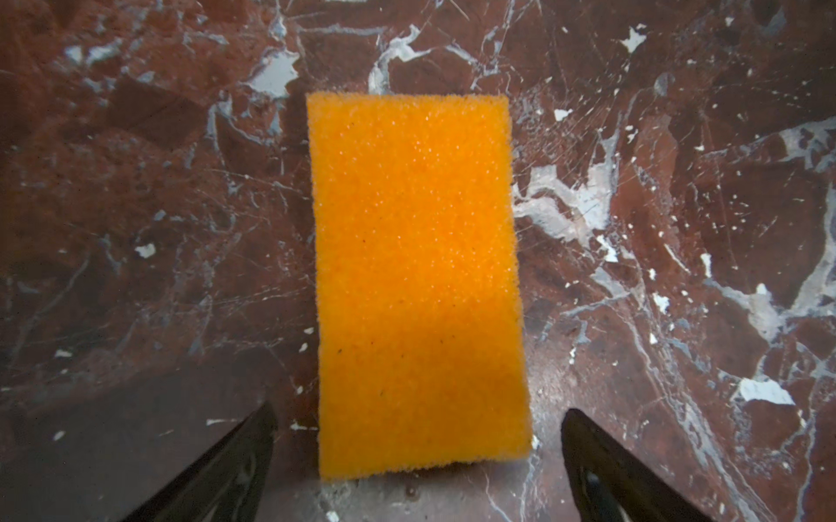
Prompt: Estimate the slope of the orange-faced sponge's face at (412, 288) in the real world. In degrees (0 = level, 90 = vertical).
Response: 1°

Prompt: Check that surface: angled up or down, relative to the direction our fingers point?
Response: Up

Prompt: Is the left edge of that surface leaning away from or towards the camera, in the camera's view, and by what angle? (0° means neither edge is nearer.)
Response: Towards the camera by 6°

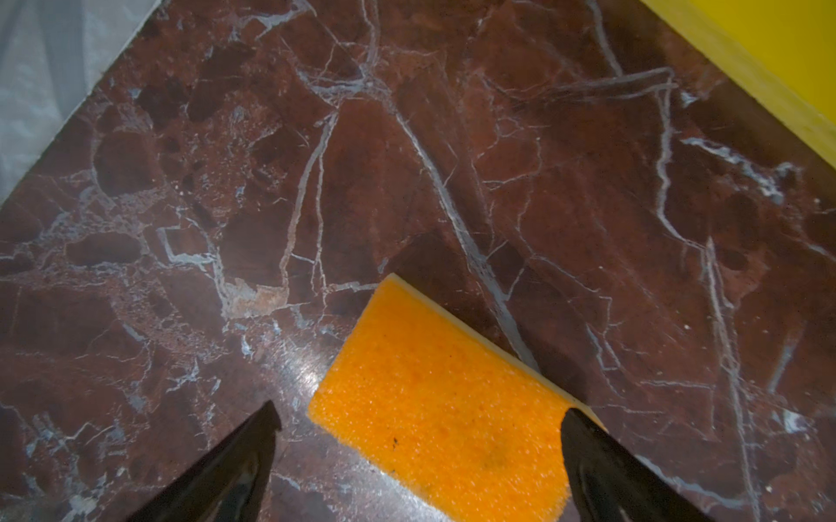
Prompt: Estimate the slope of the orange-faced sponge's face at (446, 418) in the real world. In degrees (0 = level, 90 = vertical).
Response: 3°

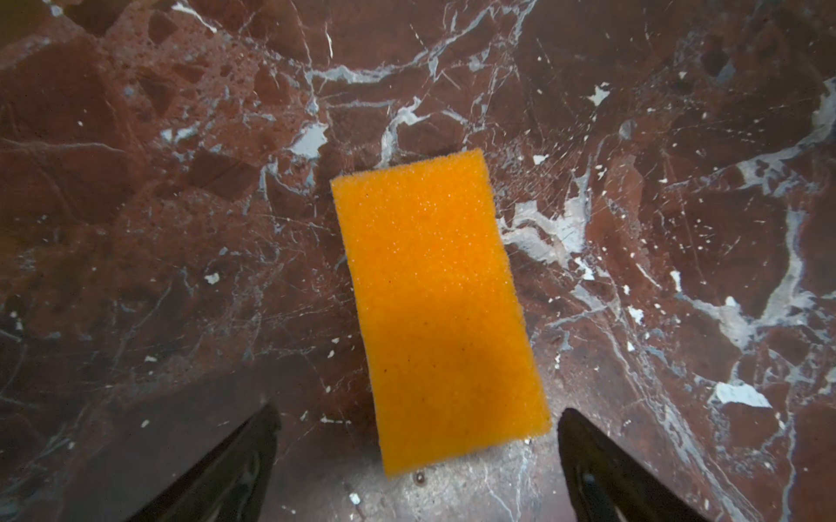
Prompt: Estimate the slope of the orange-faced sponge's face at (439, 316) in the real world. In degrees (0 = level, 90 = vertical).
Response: 2°

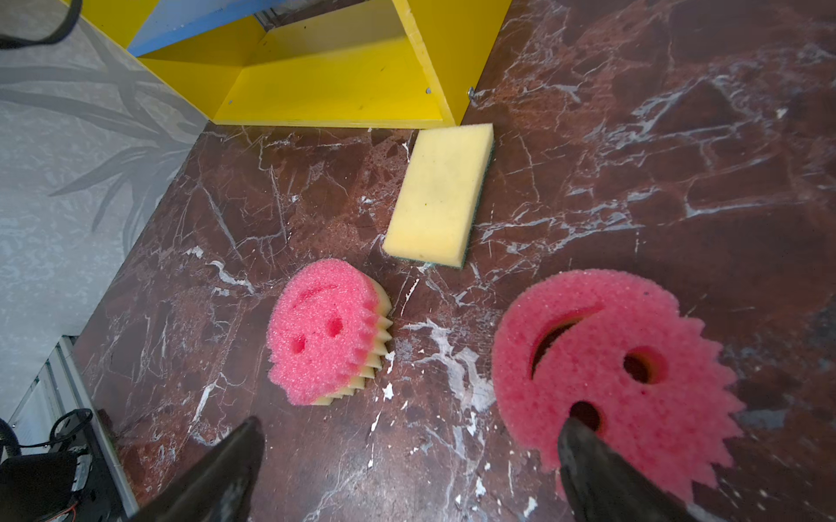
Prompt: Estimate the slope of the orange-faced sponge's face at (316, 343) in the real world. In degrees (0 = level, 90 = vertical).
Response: 0°

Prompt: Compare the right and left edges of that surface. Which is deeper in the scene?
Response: The left edge

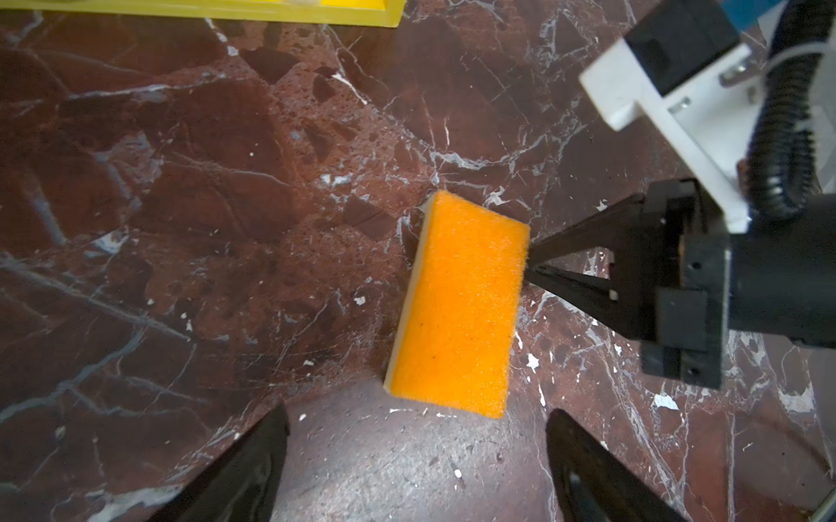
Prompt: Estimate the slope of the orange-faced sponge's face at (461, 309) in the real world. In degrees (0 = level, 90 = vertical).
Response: 2°

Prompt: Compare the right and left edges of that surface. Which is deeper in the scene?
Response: The right edge

